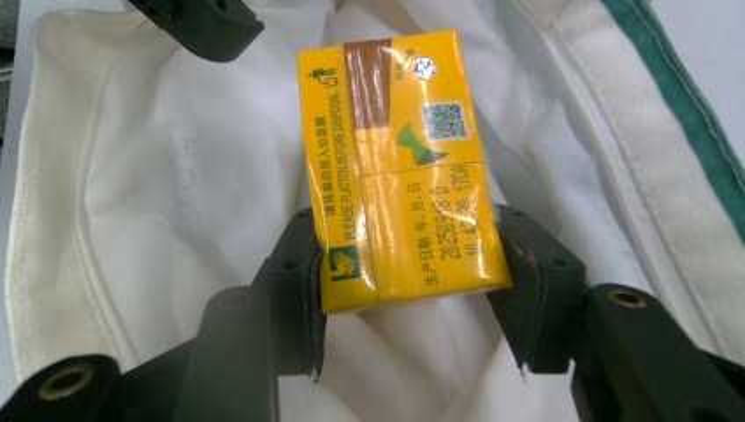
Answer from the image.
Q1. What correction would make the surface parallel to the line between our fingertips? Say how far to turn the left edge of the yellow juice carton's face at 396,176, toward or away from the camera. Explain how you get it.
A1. Normal (right, down, forward): [-0.03, -0.15, -0.99]
Line between the fingertips: [1.00, 0.01, 0.01]
Result: Turn it toward the camera by 2 degrees.

